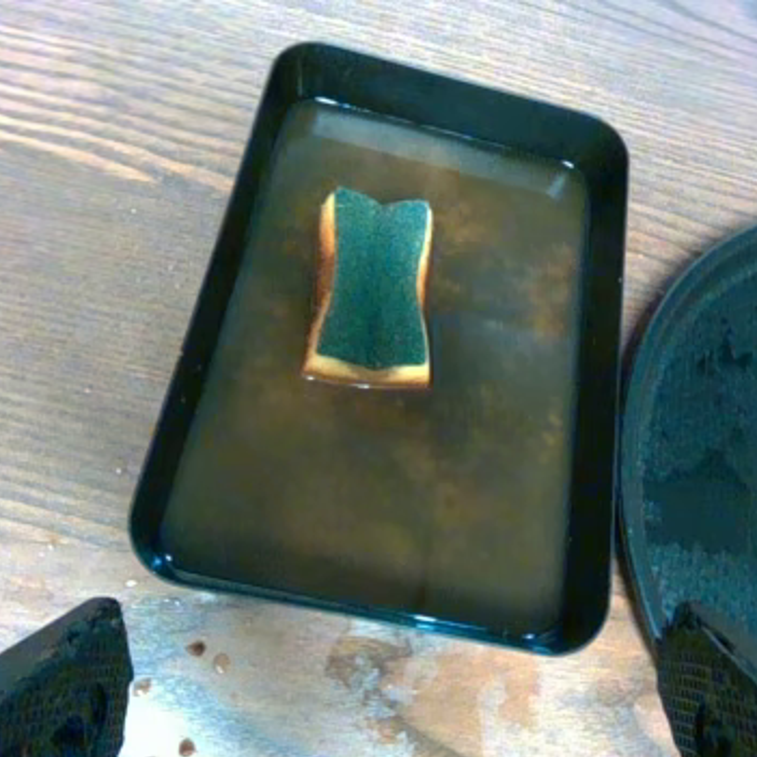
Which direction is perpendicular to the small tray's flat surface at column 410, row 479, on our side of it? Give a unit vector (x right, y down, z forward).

(0.15, -0.36, -0.92)

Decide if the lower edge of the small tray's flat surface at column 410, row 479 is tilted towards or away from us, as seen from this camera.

Towards

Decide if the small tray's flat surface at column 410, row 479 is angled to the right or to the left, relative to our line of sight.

Right

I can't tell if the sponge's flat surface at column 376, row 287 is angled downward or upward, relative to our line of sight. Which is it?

Up

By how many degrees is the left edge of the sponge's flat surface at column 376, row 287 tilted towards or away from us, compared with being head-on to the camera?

Towards by 7 degrees

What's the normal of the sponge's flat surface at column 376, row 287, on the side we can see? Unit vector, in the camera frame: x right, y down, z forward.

(0.10, -0.35, -0.93)

